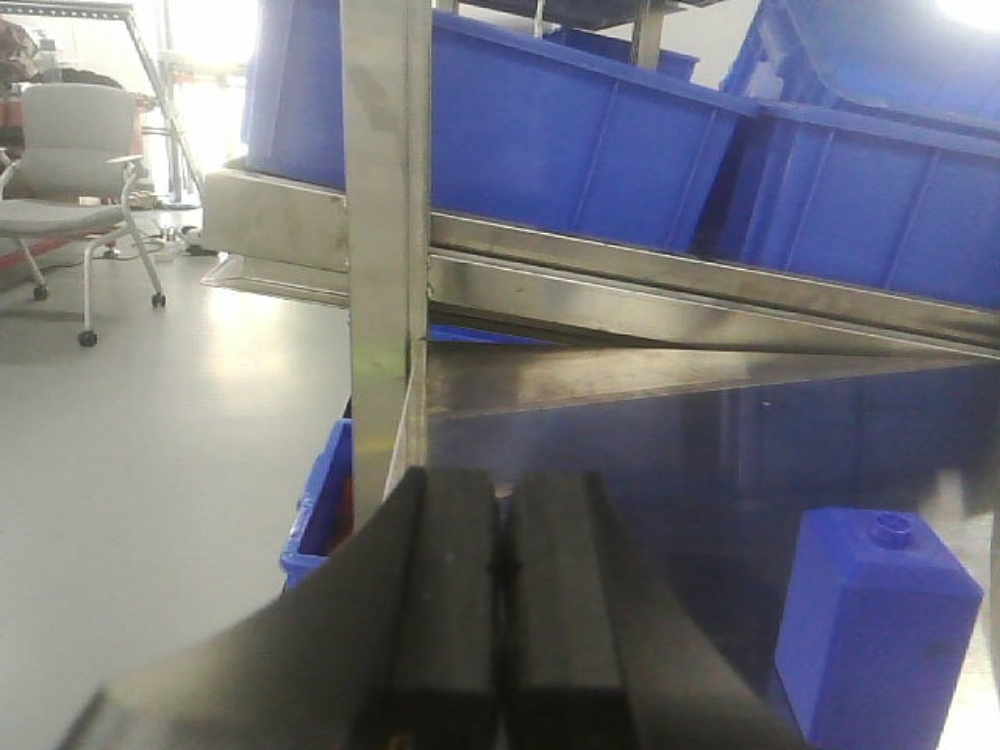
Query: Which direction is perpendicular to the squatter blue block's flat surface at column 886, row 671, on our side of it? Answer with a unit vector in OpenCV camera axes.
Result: (-0.07, 0.36, -0.93)
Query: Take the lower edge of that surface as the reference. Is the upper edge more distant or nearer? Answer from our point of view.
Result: Nearer.
